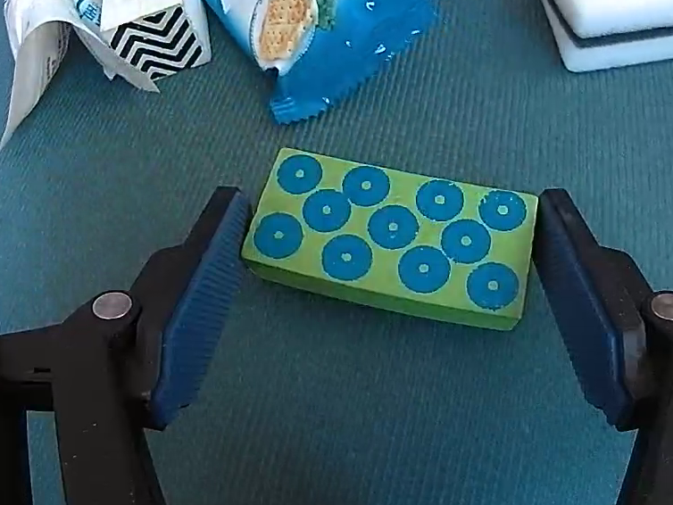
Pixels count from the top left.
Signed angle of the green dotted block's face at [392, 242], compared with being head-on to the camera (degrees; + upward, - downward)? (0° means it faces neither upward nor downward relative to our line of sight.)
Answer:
16
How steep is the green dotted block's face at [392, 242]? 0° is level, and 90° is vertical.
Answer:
5°
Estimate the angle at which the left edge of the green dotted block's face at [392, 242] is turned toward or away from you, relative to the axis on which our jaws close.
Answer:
Away by 5°
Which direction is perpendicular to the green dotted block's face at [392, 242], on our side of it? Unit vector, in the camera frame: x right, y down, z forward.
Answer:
[-0.17, -0.25, -0.95]
